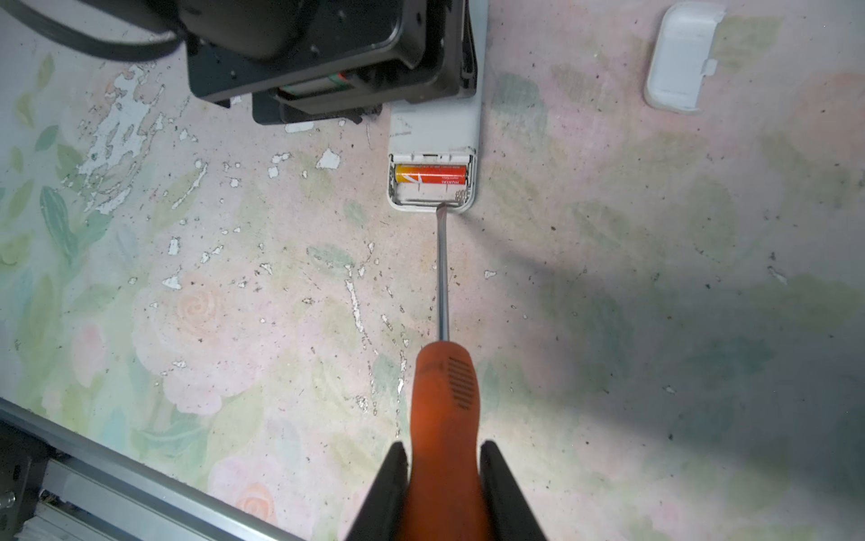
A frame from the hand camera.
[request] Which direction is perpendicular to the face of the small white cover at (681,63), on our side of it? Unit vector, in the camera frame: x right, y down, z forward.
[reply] x=-0.20, y=-0.09, z=-0.98
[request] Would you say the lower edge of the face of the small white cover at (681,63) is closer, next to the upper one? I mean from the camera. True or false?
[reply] True
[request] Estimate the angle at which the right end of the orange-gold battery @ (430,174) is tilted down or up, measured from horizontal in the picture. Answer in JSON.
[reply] {"direction": "down", "degrees": 2}
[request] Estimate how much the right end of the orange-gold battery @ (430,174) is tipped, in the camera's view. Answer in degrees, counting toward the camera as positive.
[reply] 15
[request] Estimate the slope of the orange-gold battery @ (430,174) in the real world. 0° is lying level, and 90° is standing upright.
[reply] 3°
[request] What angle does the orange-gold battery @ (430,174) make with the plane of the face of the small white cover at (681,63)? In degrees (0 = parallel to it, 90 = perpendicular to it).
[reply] 2°
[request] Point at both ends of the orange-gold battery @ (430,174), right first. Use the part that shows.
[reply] (466,176) and (394,173)
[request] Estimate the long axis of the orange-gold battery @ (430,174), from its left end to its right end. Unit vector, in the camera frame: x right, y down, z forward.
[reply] x=0.97, y=0.10, z=-0.24
